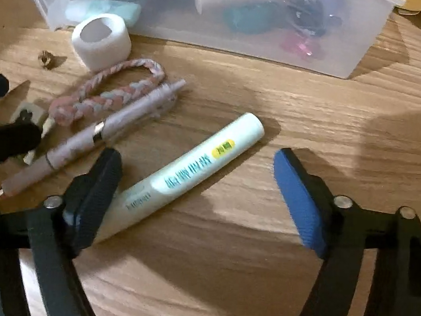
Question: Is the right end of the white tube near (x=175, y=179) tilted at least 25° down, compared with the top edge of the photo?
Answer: No.

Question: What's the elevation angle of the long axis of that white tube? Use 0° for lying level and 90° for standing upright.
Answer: 0°.

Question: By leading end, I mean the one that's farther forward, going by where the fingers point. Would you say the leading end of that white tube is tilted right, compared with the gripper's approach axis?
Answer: Yes.

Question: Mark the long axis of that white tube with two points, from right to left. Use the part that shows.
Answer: (x=259, y=119) and (x=88, y=232)

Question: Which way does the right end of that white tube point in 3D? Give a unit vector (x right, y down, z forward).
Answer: [0.79, -0.57, 0.21]

